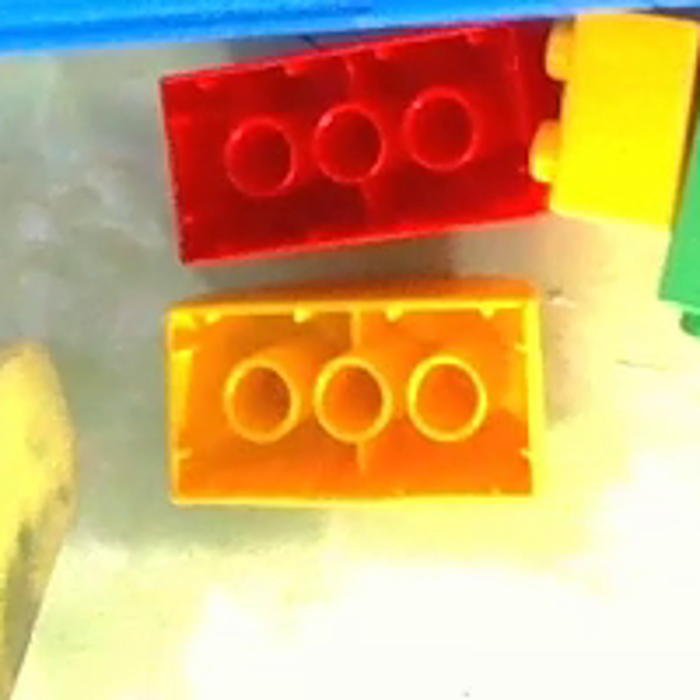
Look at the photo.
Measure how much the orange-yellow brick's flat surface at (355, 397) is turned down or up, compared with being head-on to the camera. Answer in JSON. {"direction": "down", "degrees": 14}
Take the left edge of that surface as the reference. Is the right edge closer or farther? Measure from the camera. closer
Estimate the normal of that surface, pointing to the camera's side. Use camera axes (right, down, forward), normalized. [-0.42, 0.20, -0.89]
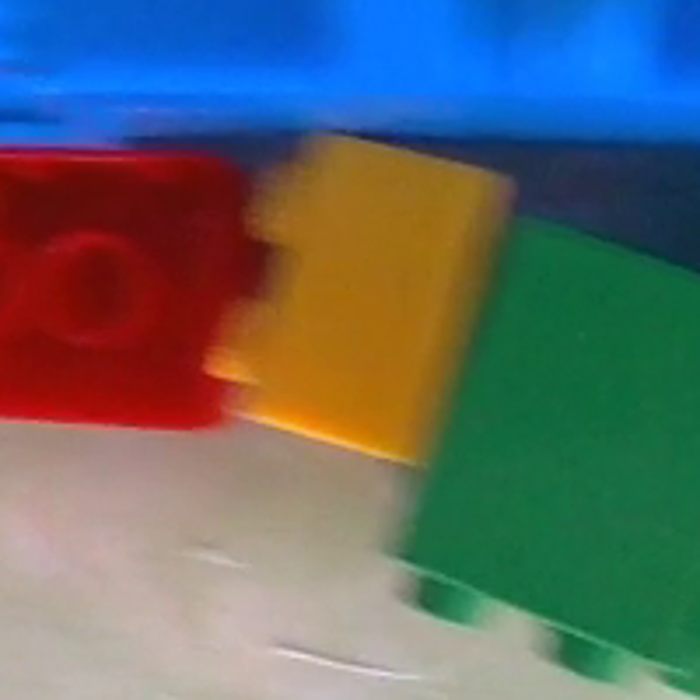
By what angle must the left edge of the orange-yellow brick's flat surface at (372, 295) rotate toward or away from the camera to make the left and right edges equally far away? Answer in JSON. {"turn": "toward", "degrees": 6}
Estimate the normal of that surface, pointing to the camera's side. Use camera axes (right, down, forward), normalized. [-0.11, 0.00, -0.99]
